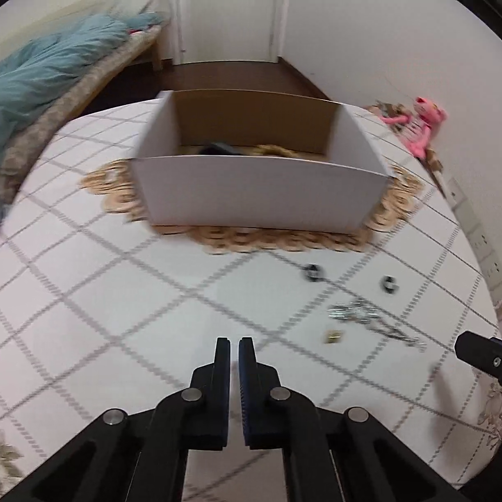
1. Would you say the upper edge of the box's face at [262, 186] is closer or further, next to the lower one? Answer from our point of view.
closer
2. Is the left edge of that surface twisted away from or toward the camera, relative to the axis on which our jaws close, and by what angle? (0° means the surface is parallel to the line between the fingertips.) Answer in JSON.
{"direction": "away", "degrees": 1}
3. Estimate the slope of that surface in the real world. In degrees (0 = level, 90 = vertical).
89°
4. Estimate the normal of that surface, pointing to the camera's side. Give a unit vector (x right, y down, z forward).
x=0.02, y=0.85, z=-0.53
